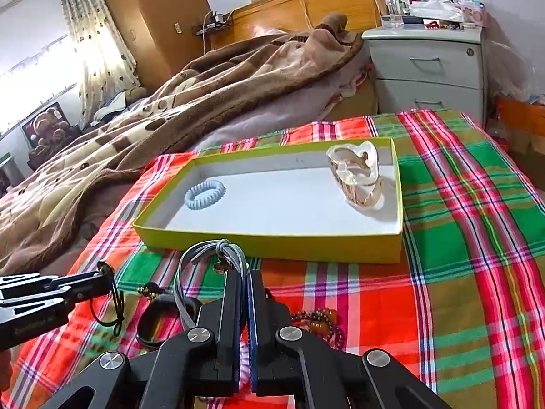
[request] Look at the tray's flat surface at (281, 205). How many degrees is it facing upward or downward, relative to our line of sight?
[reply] 52° up
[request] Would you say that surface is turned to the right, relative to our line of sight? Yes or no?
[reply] no
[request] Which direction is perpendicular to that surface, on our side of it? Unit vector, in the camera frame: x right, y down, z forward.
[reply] x=-0.27, y=-0.76, z=-0.59
